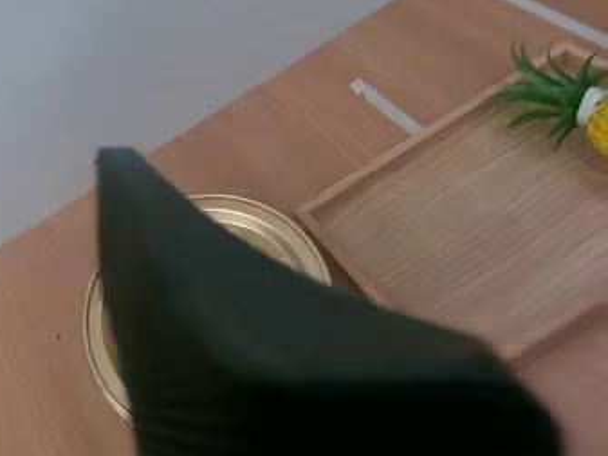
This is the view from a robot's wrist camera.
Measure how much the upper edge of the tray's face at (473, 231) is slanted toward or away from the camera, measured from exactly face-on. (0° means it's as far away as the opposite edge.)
Away from the camera by 31°
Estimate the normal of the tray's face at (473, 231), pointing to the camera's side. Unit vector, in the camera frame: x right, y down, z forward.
x=-0.14, y=-0.51, z=-0.85
